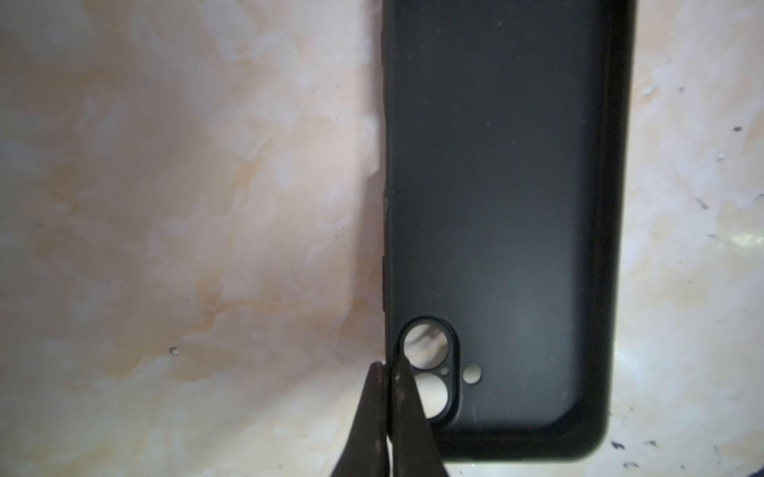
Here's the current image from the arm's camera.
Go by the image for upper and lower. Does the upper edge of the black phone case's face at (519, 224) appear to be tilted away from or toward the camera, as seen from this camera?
Toward.
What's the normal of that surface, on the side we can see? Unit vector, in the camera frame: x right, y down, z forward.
[0.05, 0.21, -0.98]
